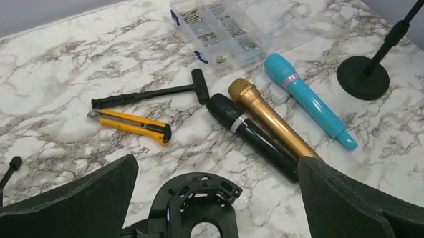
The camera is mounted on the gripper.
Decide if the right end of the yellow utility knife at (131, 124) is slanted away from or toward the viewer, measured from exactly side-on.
Toward.

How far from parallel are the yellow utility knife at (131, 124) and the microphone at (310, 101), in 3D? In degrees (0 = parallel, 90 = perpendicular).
38 degrees.

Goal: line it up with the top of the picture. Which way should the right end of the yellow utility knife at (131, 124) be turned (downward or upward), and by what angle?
Turn it 14 degrees up.

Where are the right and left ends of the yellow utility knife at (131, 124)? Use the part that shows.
(171, 134) and (88, 113)

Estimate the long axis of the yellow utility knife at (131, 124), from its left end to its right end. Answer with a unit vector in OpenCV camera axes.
x=0.96, y=0.24, z=-0.10

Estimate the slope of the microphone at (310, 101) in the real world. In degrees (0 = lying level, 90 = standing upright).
4 degrees.

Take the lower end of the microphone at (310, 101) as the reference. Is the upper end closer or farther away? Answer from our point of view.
Farther away.

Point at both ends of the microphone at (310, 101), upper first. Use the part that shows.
(267, 57) and (354, 148)

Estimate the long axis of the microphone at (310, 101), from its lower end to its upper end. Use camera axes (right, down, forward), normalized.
x=-0.59, y=-0.74, z=0.32

